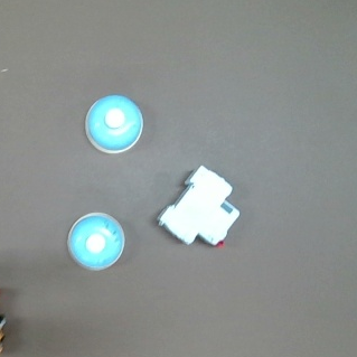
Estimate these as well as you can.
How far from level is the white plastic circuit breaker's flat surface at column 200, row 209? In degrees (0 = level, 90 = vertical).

1°

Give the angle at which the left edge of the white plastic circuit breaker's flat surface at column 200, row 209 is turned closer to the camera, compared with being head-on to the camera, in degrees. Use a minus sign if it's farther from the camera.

12

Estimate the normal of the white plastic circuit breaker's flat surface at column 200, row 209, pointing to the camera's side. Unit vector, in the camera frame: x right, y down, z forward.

[0.16, -0.07, -0.98]

